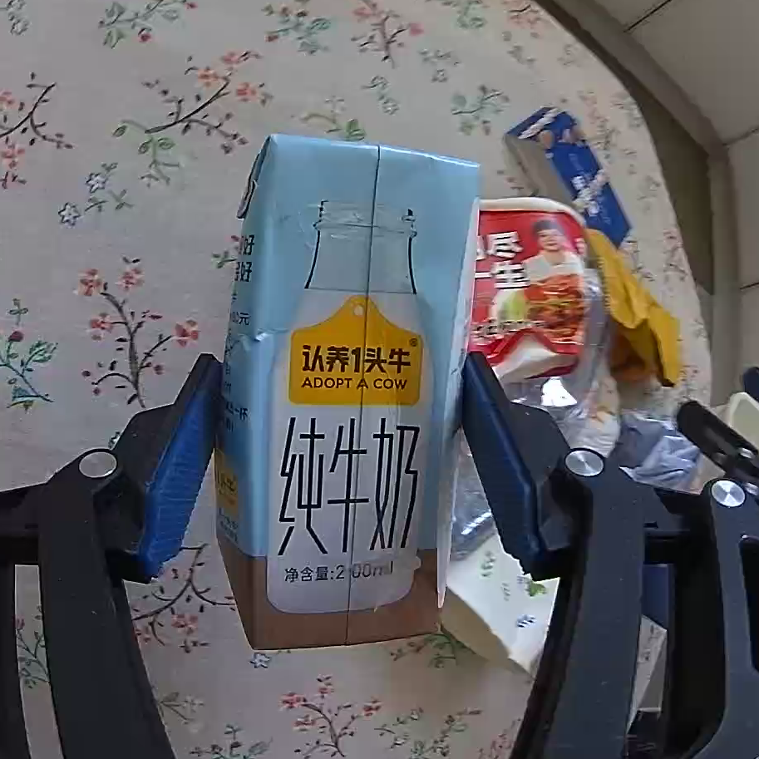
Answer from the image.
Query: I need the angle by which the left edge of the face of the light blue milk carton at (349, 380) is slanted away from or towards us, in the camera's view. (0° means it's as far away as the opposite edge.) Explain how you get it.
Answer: Normal (right, down, forward): x=0.27, y=0.14, z=-0.95
Result: Towards by 12 degrees.
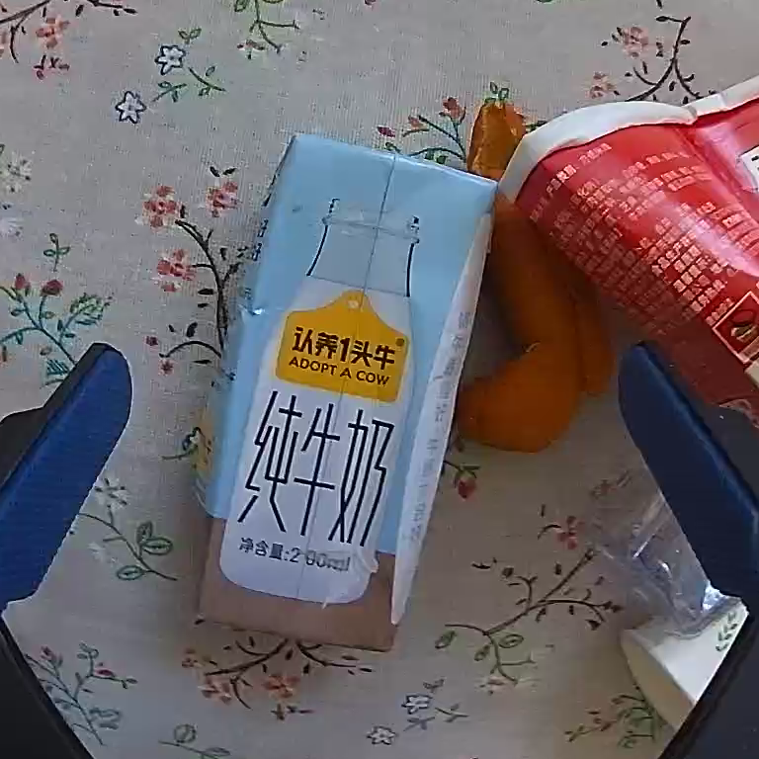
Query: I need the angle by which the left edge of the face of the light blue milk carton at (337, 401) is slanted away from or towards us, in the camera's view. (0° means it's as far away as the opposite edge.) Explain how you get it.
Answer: Normal (right, down, forward): x=0.09, y=0.09, z=-0.99
Result: Towards by 1 degree.
